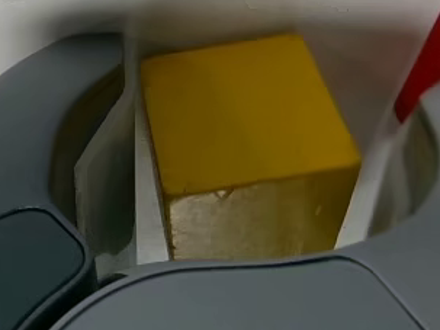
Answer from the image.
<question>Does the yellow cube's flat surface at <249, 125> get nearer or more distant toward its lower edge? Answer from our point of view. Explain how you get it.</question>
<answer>Normal (right, down, forward): x=0.03, y=-0.53, z=-0.84
Result: nearer</answer>
